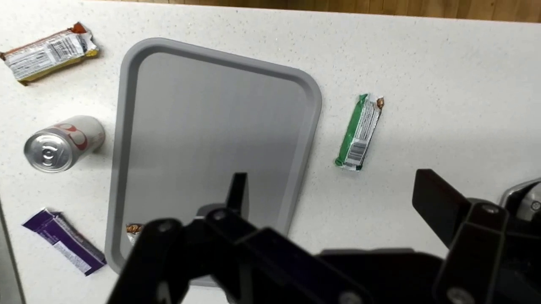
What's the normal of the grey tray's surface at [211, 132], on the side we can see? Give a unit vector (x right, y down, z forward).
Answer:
x=0.12, y=0.30, z=-0.94
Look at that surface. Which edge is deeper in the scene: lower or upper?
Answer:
Lower
